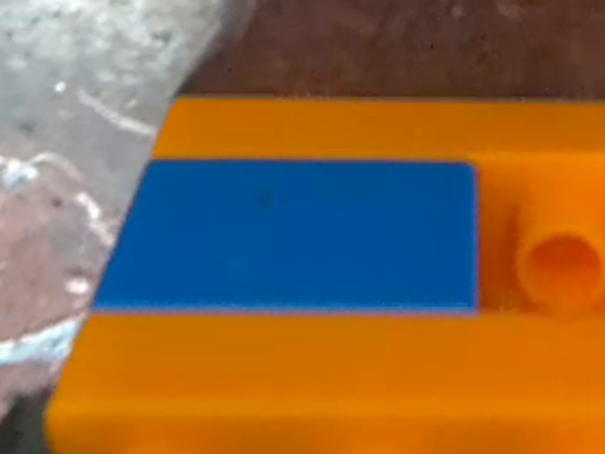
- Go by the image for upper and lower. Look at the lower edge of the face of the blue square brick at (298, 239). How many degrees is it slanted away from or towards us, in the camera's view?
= towards us by 52 degrees
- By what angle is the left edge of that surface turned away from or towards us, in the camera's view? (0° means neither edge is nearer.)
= away from us by 4 degrees
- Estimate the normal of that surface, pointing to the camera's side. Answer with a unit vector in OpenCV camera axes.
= x=-0.04, y=-0.80, z=-0.60
